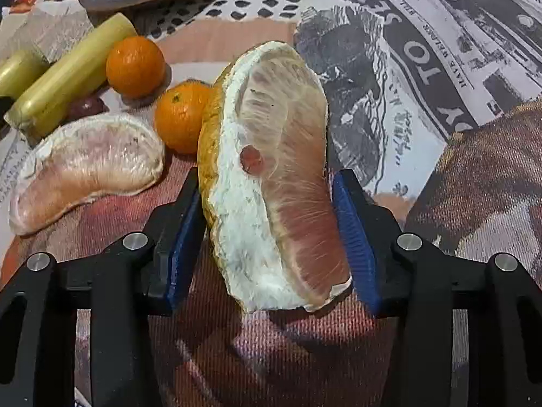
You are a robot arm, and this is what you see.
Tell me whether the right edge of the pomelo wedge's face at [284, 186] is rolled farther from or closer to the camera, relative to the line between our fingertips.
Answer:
Farther from the camera
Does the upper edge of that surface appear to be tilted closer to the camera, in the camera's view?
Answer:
No
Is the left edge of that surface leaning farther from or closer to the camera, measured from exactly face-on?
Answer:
Closer to the camera
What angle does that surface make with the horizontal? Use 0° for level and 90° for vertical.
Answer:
45 degrees
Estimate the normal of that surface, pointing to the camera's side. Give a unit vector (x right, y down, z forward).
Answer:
[0.59, -0.24, -0.77]
